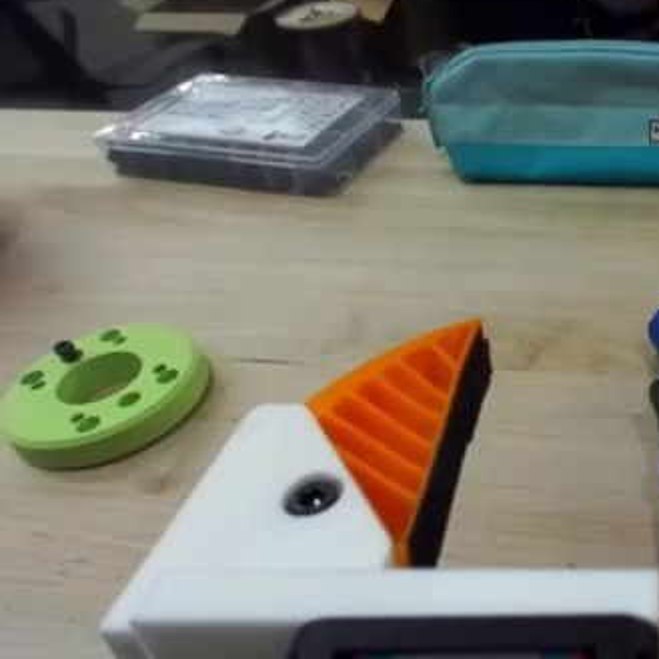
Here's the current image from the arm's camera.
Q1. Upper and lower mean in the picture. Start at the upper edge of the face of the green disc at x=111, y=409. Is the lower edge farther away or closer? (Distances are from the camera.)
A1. closer

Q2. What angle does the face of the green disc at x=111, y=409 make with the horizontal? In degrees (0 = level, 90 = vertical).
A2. 1°

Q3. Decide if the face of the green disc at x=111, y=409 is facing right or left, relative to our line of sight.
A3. left

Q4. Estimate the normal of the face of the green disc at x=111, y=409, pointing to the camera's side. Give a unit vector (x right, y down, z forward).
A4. (-0.26, -0.75, -0.61)

